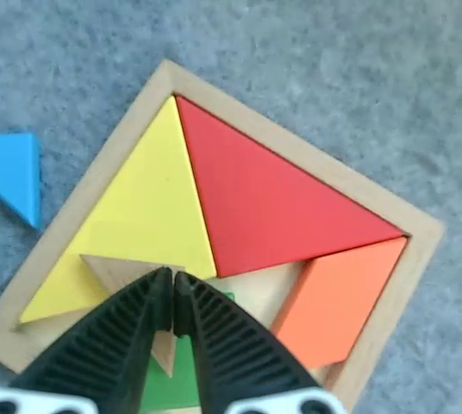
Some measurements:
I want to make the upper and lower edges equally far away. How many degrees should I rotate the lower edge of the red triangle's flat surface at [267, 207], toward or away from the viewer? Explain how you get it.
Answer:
Normal (right, down, forward): (0.14, -0.17, -0.98)
Result: Turn it away from the viewer by 10 deg.
